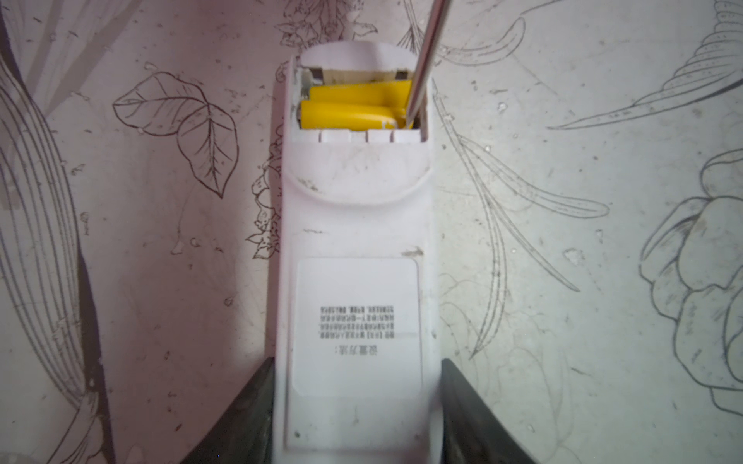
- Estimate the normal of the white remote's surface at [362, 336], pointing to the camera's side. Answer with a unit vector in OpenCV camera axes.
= [0.03, -0.16, -0.99]
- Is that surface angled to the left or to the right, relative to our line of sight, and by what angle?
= 0°.
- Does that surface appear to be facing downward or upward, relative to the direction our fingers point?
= Up.
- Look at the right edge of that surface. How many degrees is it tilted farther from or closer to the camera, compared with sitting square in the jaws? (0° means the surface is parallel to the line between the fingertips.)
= Closer by 2°.
